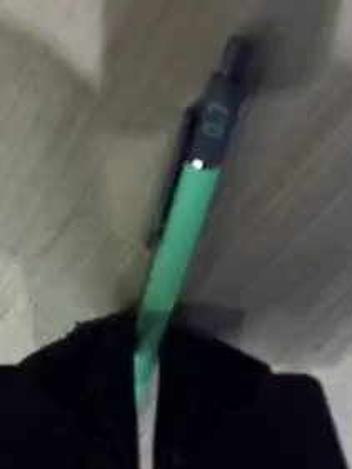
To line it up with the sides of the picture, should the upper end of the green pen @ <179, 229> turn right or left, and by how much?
Turn it 16 degrees left.
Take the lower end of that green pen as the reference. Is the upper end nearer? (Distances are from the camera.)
Yep.
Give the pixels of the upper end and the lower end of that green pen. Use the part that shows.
<233, 36> and <130, 408>
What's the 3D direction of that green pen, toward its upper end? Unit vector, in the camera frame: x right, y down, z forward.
(0.24, -0.87, -0.42)
